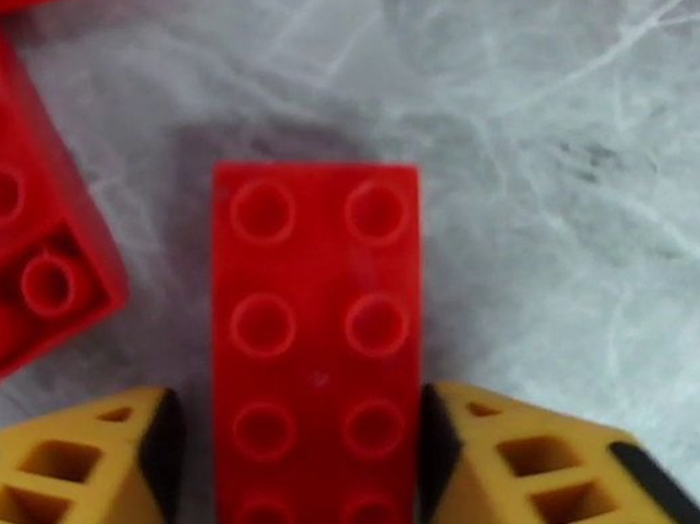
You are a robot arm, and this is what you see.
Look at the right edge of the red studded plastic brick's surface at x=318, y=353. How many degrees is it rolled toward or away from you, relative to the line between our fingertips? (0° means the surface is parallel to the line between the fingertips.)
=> toward by 1 degree
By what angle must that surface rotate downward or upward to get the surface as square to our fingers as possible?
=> turn it down by 38 degrees
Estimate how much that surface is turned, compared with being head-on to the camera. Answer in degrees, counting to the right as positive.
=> 2
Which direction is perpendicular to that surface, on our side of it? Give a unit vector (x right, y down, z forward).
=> x=0.08, y=0.05, z=-1.00
